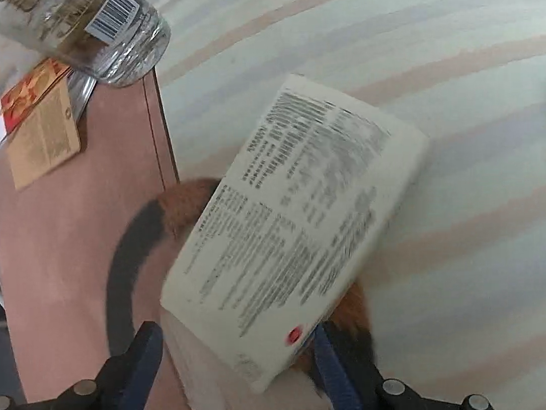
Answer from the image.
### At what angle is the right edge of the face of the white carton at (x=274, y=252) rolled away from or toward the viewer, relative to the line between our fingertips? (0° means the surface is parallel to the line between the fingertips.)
27 degrees toward.

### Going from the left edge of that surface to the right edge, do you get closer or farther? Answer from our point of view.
Closer.

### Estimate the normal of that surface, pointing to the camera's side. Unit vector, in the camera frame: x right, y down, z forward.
x=-0.35, y=-0.24, z=-0.91

